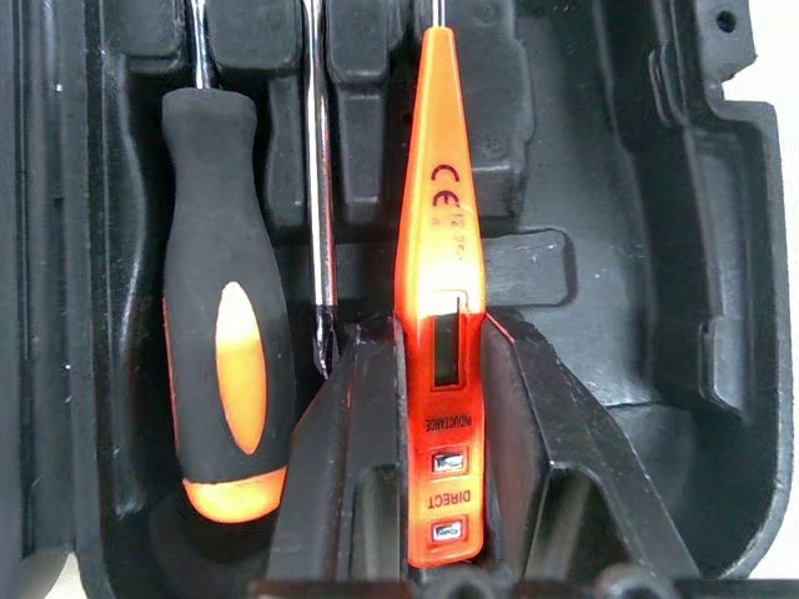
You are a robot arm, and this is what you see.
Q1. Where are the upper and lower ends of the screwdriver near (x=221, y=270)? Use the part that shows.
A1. (x=201, y=0) and (x=242, y=521)

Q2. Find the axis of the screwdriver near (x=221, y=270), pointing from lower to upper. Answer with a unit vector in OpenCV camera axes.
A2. (-0.12, -0.98, 0.12)

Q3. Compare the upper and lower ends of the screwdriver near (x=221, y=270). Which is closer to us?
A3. lower

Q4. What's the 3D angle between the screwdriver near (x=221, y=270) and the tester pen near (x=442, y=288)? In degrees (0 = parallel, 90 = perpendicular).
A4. 8 degrees

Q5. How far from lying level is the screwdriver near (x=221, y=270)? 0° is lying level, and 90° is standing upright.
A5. 3 degrees

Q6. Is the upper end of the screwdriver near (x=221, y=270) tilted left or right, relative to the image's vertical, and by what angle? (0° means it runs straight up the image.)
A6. left by 5 degrees

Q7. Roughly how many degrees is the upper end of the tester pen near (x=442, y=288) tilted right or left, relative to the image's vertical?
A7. left by 2 degrees

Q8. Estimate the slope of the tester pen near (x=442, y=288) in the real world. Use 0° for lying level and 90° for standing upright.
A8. 3 degrees

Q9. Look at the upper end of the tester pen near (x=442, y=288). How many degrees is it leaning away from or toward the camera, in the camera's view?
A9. away by 4 degrees

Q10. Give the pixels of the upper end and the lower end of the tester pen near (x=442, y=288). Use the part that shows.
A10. (x=434, y=0) and (x=450, y=570)

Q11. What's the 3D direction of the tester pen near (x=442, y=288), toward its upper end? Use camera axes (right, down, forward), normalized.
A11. (-0.03, -1.00, 0.04)

